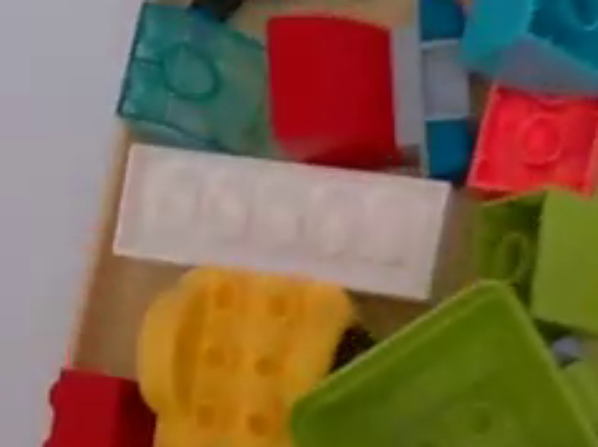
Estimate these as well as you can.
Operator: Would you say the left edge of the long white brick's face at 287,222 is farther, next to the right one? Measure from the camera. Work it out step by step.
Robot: Normal (right, down, forward): (-0.39, -0.06, -0.92)
Result: Yes
